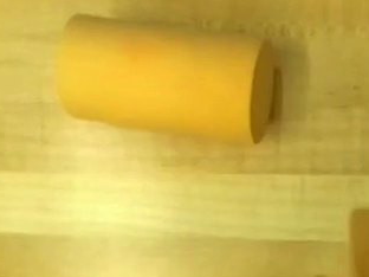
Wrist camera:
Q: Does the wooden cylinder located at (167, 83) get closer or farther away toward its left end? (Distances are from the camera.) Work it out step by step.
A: Ends: left (56, 65); right (273, 100)
Axis, right to left (right, down, forward): (-0.94, -0.13, 0.31)
Result: farther away
